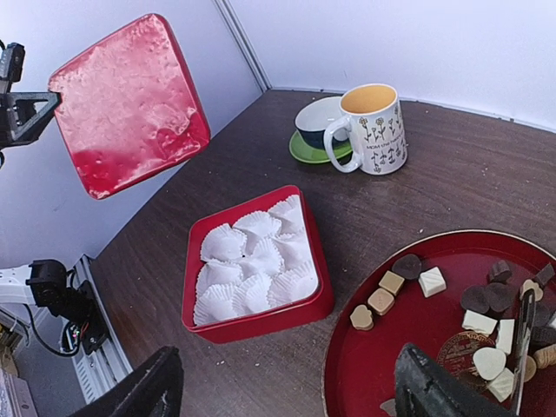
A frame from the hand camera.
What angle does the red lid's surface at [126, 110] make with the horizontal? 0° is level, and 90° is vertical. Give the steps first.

Normal (right, down, forward): [0.09, 0.32, -0.94]
Up: [-0.38, -0.64, -0.67]
Result: 67 deg

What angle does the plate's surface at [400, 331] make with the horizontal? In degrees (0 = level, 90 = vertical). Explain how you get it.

Normal (right, down, forward): [-0.37, -0.62, -0.69]
Up: [-0.38, -0.64, -0.67]
Result: 1 deg

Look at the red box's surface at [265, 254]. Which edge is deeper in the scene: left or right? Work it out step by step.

Normal (right, down, forward): [-0.36, -0.58, -0.73]
Result: left

